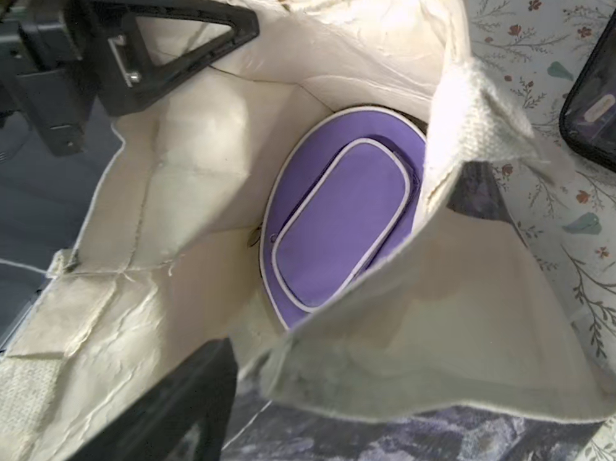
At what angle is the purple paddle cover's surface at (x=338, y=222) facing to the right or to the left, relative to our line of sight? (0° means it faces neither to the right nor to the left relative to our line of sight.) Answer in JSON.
{"direction": "left", "degrees": 36}

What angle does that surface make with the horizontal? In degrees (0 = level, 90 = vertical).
11 deg.

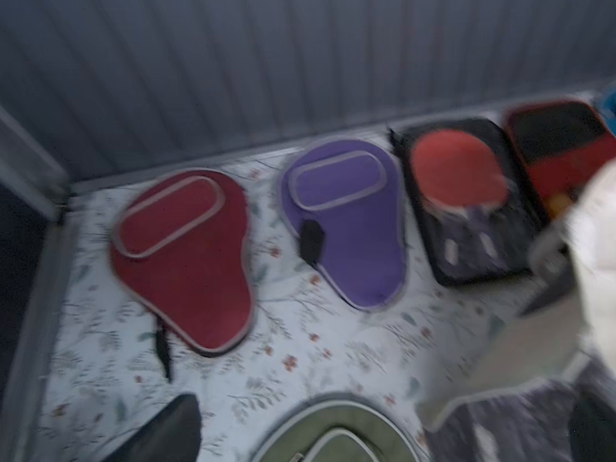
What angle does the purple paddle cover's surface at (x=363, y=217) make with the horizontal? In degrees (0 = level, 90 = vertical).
4 deg.

